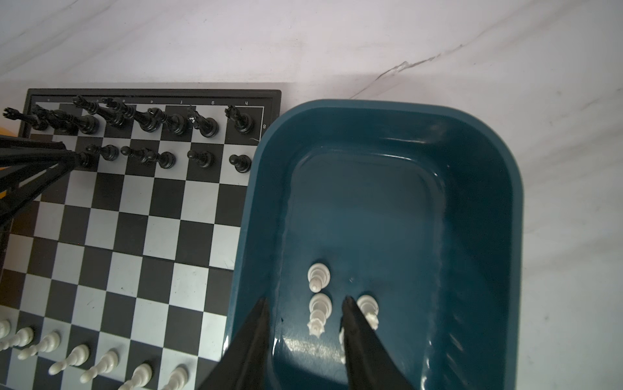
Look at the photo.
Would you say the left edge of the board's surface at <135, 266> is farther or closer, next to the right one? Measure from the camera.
farther

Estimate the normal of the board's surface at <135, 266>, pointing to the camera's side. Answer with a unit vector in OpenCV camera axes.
x=-0.14, y=-0.07, z=-0.99

